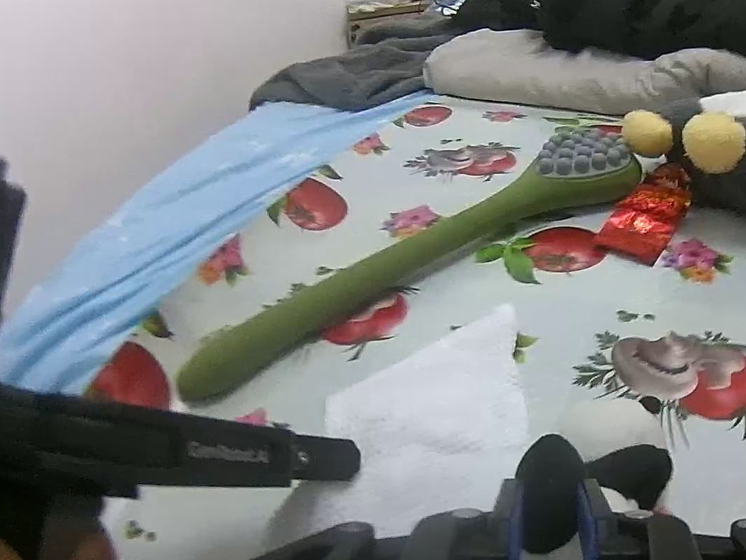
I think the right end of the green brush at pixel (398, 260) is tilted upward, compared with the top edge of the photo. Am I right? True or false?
true
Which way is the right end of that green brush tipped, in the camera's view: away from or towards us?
away
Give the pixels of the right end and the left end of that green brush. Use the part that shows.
(631, 148) and (180, 396)
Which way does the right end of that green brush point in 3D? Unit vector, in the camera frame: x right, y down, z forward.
x=0.84, y=-0.47, z=0.26
